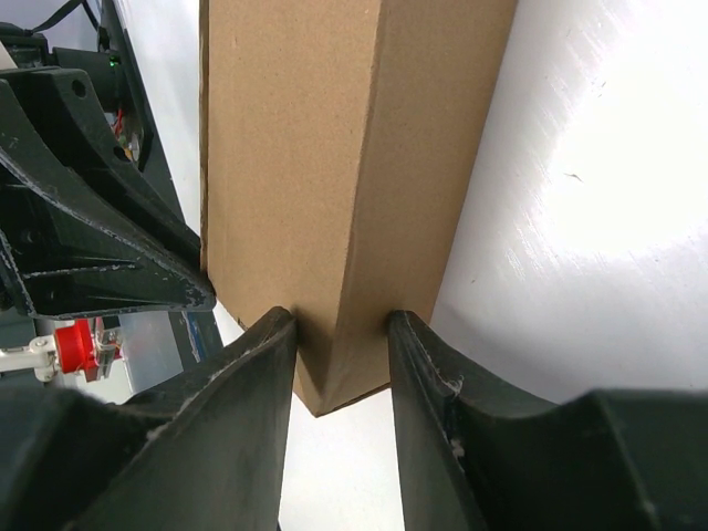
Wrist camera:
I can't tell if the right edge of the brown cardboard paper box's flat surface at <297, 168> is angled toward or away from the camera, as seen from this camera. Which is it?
Toward.
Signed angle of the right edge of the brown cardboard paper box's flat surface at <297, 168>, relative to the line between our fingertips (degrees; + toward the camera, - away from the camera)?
51
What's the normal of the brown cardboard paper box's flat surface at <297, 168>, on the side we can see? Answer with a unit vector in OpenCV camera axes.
x=-0.77, y=0.19, z=-0.61
